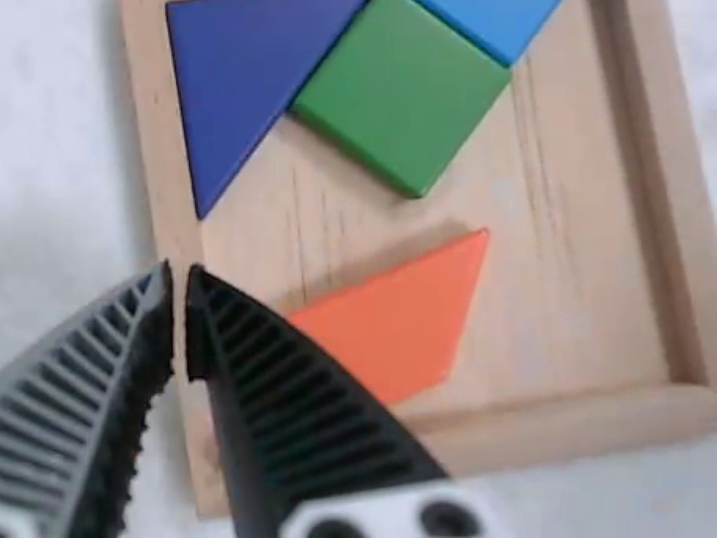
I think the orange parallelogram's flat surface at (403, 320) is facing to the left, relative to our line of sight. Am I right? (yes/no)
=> no
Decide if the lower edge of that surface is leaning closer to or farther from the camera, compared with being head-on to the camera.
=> farther
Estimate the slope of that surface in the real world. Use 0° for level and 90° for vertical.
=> 1°
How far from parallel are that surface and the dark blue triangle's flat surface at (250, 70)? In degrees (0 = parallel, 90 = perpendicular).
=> 1°
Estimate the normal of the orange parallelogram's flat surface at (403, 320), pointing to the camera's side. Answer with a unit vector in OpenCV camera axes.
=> x=0.22, y=0.07, z=-0.97
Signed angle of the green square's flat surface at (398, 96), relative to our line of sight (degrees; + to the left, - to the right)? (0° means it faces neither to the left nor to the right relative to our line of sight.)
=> -17
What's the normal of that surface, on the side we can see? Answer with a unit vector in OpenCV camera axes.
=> x=0.24, y=0.06, z=-0.97
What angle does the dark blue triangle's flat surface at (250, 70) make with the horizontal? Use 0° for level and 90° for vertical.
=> 1°
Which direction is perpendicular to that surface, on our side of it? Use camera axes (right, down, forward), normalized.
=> x=0.22, y=0.06, z=-0.97
